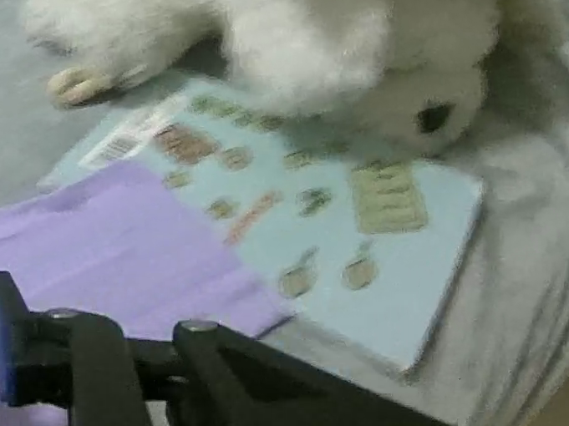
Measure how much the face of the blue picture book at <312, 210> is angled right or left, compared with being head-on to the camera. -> 6 deg right
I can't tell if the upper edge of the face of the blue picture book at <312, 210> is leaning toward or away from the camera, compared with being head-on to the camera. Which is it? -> away
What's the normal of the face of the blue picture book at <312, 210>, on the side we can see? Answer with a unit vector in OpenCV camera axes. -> x=0.05, y=-0.66, z=-0.75
